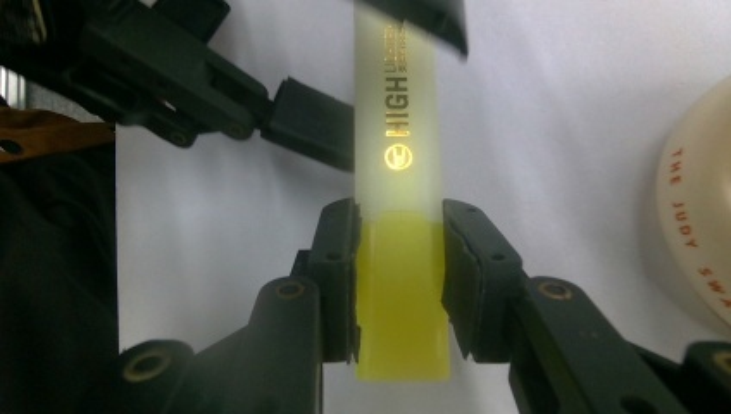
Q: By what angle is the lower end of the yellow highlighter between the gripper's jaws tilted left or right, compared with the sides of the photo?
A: 1 degree right
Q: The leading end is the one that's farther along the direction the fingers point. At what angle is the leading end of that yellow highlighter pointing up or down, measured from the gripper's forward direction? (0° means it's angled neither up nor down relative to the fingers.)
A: 62 degrees up
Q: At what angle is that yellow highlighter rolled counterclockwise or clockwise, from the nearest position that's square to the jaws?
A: 0 degrees
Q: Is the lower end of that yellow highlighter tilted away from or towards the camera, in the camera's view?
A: Towards
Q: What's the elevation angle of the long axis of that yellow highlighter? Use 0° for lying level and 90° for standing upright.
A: 4 degrees
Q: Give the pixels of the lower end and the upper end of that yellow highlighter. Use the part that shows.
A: (x=401, y=380) and (x=397, y=1)
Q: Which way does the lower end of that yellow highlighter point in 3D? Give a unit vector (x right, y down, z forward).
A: x=-0.01, y=0.98, z=-0.17
